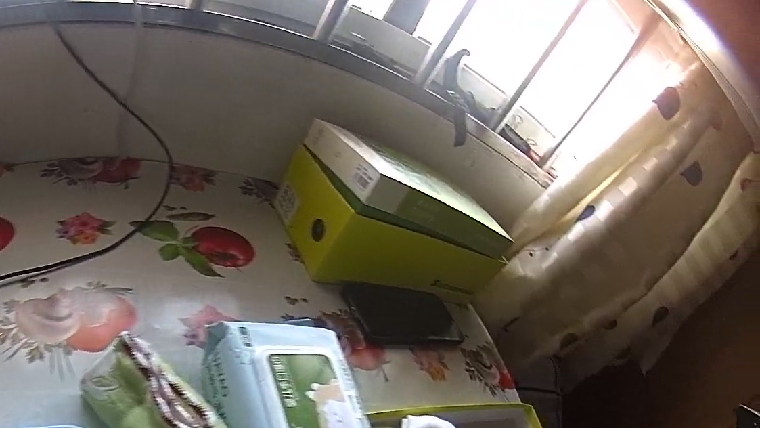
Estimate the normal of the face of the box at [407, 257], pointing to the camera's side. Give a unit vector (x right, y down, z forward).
x=0.42, y=0.62, z=-0.67

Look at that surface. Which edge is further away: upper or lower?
Lower.

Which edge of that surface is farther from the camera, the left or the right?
Right.

